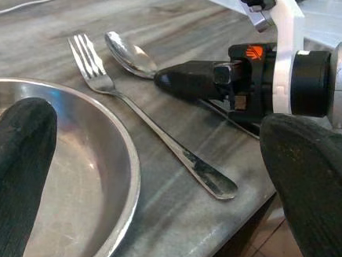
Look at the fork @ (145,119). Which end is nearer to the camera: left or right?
the right end
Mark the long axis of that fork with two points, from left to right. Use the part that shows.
(62,44) and (232,198)
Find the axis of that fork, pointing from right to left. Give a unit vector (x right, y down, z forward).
[-0.67, -0.58, 0.46]
